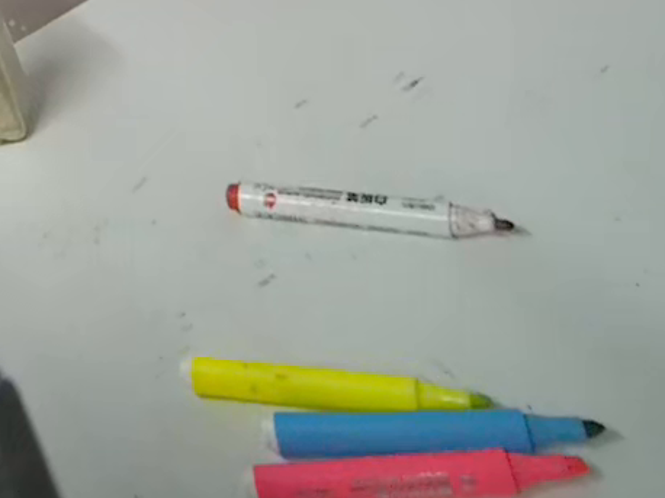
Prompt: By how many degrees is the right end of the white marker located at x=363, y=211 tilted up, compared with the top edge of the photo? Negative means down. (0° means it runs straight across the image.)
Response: -6

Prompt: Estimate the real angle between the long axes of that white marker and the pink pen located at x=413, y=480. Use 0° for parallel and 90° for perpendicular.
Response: 20 degrees

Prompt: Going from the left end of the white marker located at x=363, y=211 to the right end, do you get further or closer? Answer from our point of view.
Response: closer

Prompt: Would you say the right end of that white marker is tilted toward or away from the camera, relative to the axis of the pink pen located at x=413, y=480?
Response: toward the camera

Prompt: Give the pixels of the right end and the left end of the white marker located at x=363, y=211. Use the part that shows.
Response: x=514, y=227 and x=227, y=197

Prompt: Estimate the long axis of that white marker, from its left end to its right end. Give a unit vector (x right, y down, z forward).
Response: [0.97, 0.05, -0.22]

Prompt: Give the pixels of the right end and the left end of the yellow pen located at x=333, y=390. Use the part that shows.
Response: x=492, y=402 and x=189, y=378

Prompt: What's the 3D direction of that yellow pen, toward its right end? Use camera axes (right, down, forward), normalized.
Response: [0.99, -0.05, -0.16]

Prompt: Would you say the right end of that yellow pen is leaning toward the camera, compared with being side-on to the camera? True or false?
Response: true

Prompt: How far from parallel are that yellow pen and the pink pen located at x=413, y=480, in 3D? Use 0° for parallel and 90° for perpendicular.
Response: 14 degrees

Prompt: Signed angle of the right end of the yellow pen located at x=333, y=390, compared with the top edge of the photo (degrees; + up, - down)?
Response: -5

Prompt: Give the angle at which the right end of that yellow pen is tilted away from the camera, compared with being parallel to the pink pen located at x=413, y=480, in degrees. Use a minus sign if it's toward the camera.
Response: -10

